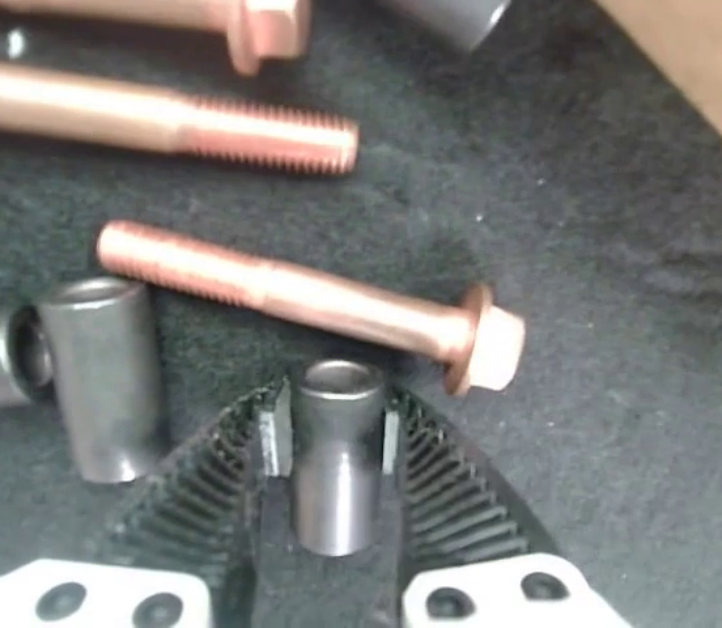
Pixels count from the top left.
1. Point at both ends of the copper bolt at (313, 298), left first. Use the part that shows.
(96, 240) and (521, 353)
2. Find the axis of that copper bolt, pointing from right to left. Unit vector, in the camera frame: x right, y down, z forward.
x=-0.97, y=-0.26, z=-0.03
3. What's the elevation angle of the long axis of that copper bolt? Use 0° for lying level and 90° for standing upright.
3°
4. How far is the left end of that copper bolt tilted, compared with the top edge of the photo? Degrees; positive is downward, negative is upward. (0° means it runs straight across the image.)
-15
